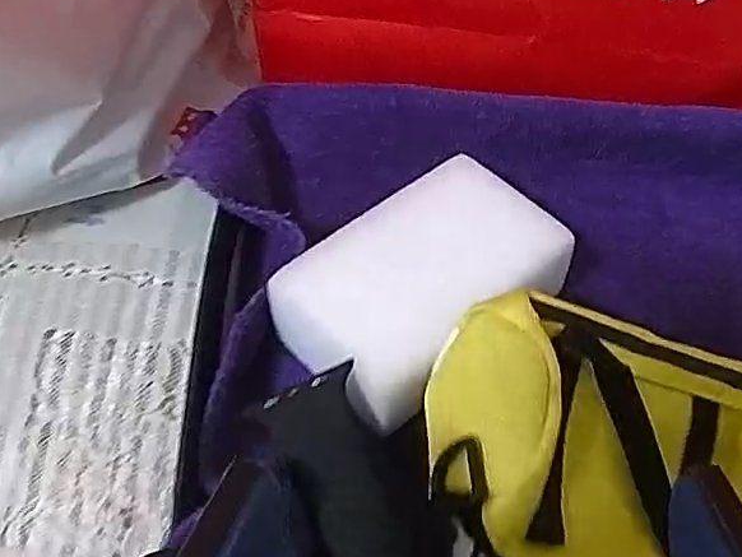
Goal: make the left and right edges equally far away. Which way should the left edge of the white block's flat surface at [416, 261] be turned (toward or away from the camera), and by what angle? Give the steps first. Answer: Normal (right, down, forward): (0.00, -0.60, -0.80)
Result: turn it away from the camera by 4°
